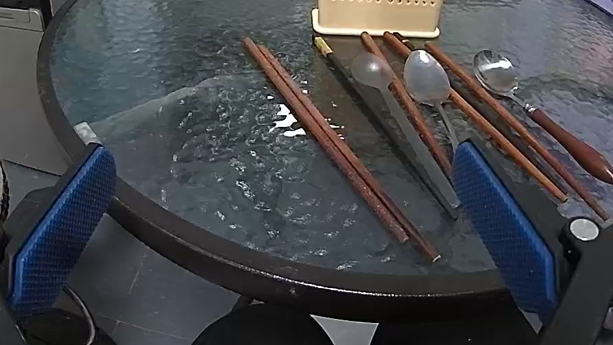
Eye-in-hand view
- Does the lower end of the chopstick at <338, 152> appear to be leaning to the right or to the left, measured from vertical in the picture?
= right
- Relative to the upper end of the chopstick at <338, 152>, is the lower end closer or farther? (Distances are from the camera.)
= closer
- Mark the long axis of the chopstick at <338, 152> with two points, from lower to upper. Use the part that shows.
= <432, 264> and <246, 36>
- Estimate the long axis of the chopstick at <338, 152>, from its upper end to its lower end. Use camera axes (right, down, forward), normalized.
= (0.45, 0.66, -0.61)
